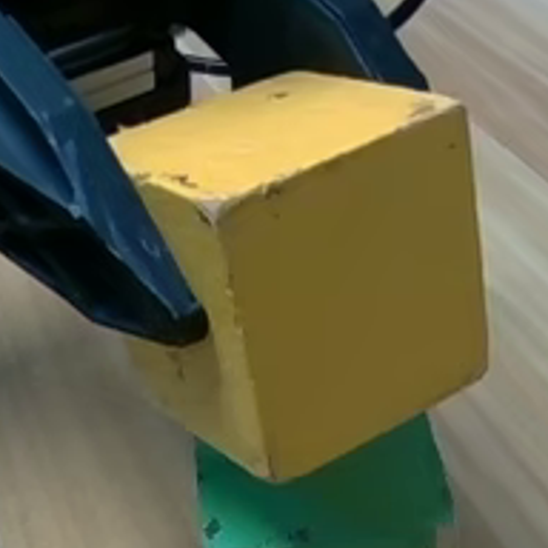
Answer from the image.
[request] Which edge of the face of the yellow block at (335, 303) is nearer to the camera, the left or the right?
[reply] left
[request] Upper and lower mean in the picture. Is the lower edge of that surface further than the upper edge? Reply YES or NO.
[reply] YES
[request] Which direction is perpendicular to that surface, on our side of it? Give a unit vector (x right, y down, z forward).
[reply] [0.47, 0.21, -0.86]
